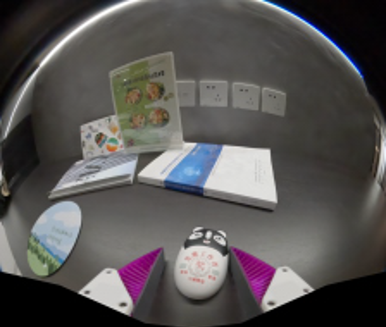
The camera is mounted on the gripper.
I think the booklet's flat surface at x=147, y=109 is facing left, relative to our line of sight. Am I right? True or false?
true
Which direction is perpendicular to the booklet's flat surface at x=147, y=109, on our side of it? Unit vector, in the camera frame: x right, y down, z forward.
x=-0.12, y=0.44, z=-0.89
